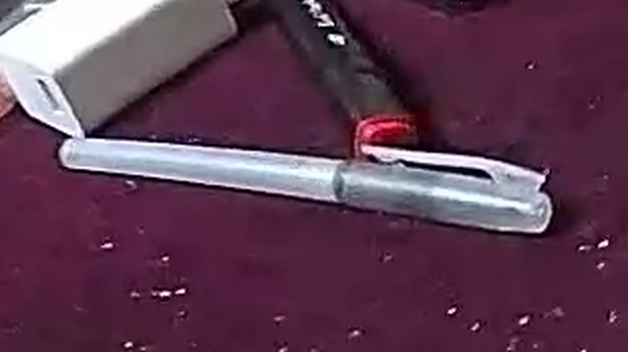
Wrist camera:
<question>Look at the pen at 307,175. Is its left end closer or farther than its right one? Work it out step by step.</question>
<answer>Ends: left 60,156; right 552,208
Axis, right to left (right, down, forward): x=-0.75, y=-0.08, z=0.65
Result: farther</answer>
